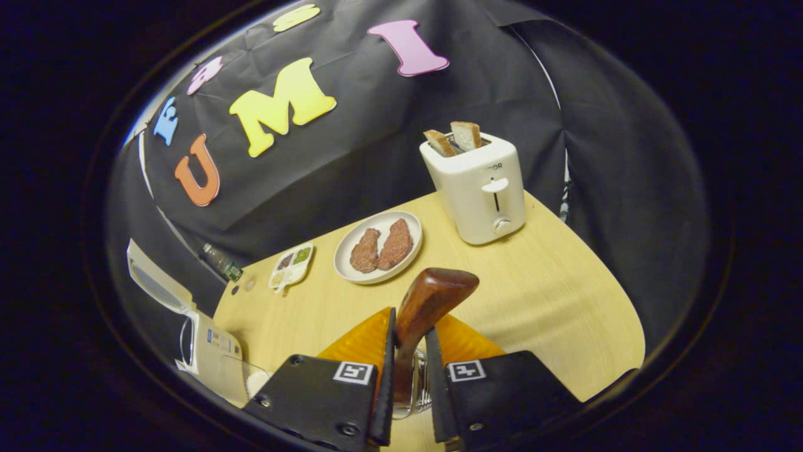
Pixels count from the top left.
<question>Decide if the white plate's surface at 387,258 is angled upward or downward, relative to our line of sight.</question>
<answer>up</answer>
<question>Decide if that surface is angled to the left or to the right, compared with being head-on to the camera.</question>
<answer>left</answer>
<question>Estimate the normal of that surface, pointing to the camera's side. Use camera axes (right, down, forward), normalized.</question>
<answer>x=-0.41, y=-0.71, z=-0.58</answer>
